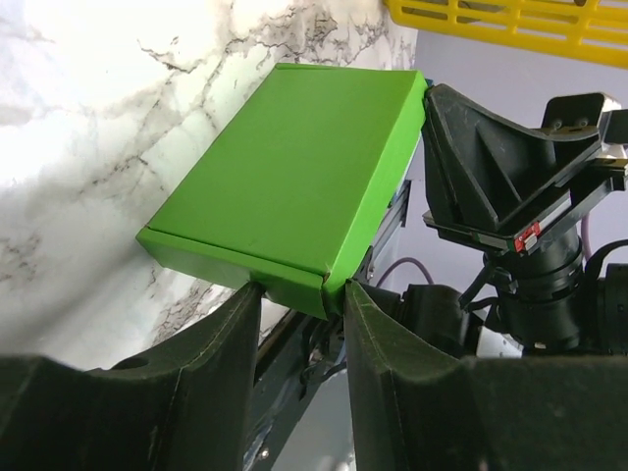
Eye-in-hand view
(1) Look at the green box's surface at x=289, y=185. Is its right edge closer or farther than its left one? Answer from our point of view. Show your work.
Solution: Normal (right, down, forward): x=-0.21, y=-0.58, z=-0.78
Result: closer
